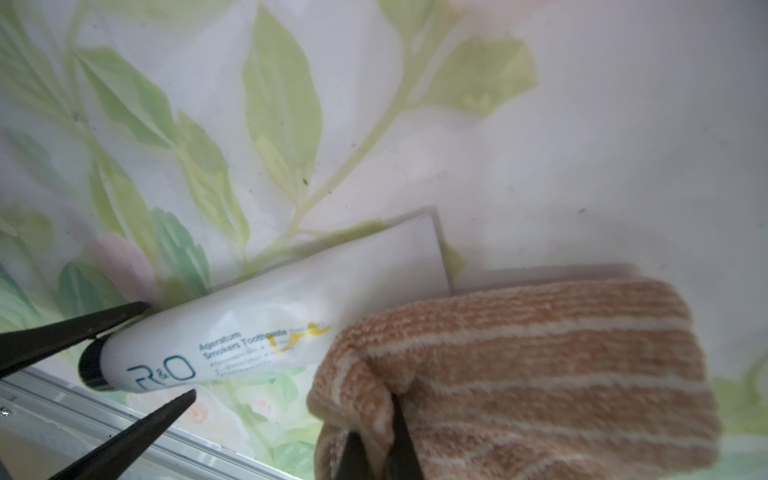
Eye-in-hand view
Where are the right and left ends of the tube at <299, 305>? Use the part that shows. <442, 249> and <83, 392>
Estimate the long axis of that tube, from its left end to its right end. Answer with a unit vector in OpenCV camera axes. [0.92, -0.36, -0.17]
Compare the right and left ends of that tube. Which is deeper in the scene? left
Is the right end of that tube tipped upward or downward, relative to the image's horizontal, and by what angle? 22° up
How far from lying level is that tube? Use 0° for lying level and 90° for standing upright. 9°
